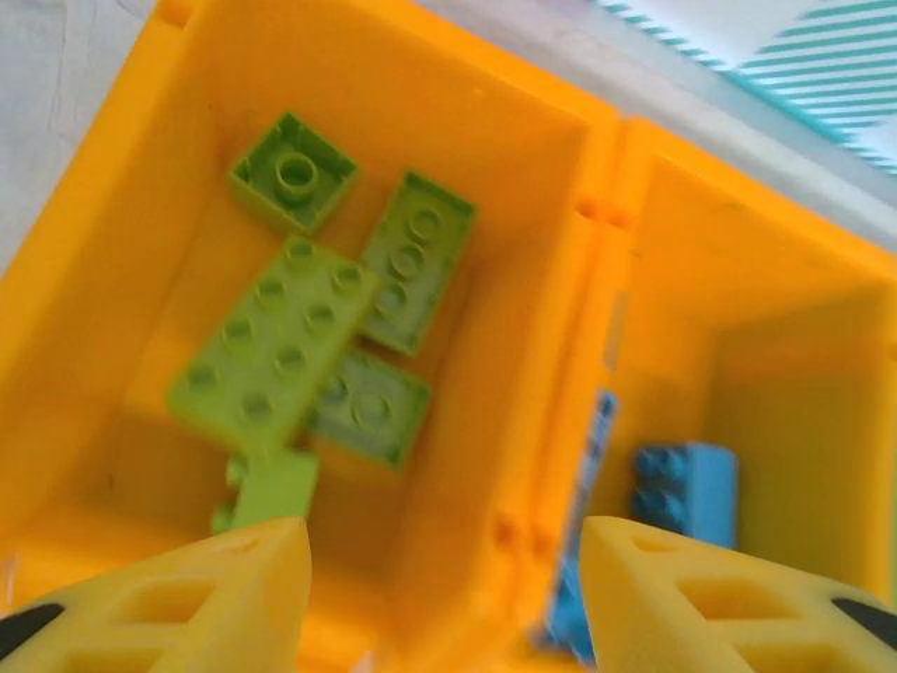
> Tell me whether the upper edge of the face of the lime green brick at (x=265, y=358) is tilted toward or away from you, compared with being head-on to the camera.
Away
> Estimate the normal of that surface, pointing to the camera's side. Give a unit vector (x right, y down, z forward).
x=0.20, y=-0.28, z=-0.94
